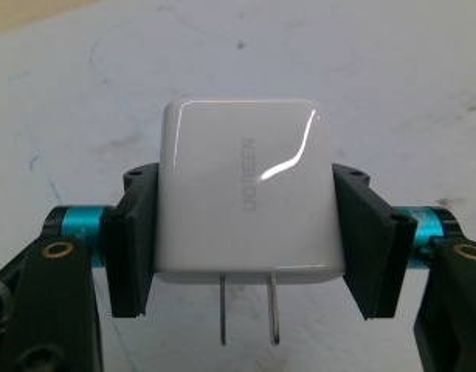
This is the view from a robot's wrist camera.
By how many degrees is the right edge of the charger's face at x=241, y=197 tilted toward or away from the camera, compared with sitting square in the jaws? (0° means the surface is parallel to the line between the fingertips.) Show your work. Normal (right, down, forward): [0.07, -0.35, -0.93]
Line between the fingertips: [1.00, 0.00, 0.07]
Result: 0 deg.
